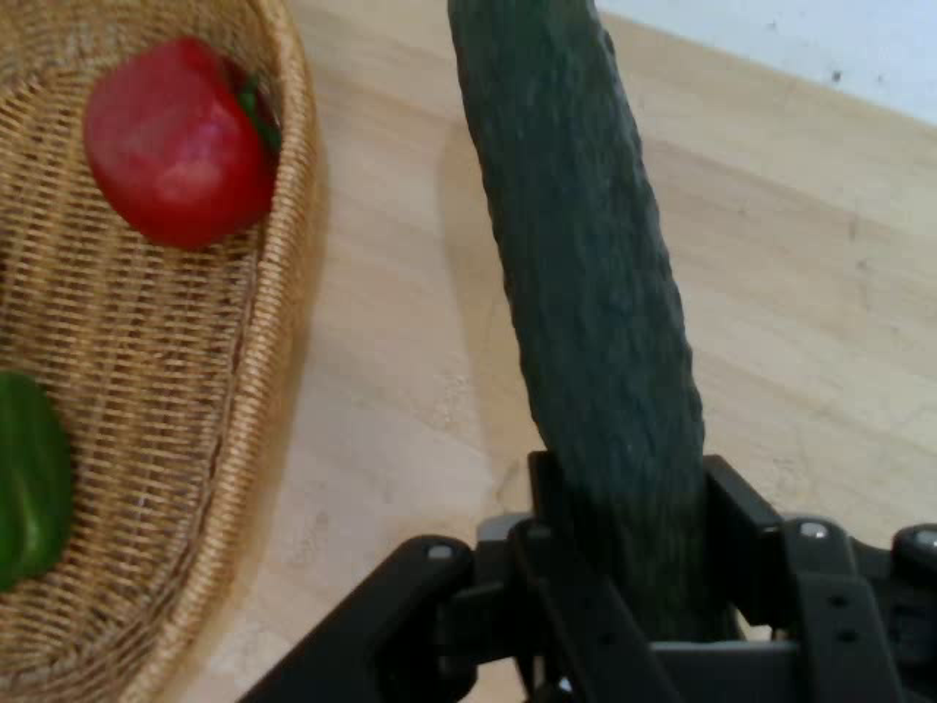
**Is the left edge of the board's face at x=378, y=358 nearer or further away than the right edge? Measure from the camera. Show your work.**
Normal (right, down, forward): [-0.18, -0.25, -0.95]
Result: further away

